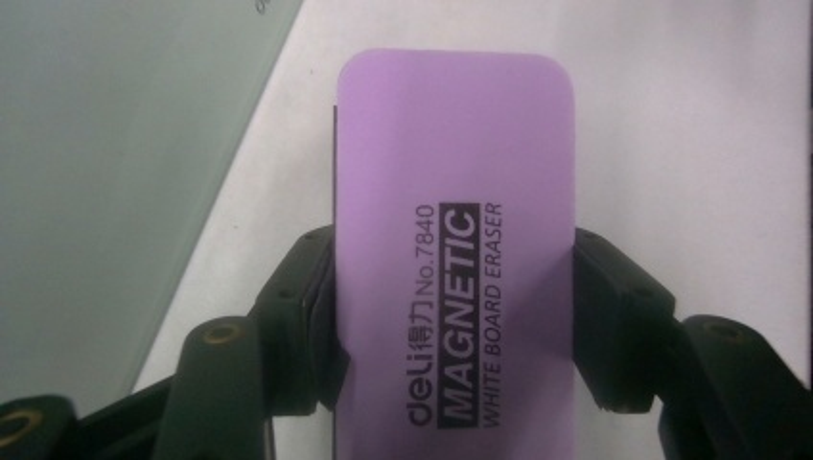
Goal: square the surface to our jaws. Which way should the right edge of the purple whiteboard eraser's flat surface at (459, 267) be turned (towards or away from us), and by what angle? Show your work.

Normal (right, down, forward): (0.07, -0.06, -1.00)
Line between the fingertips: (1.00, 0.00, 0.00)
Result: turn it 4 degrees towards us

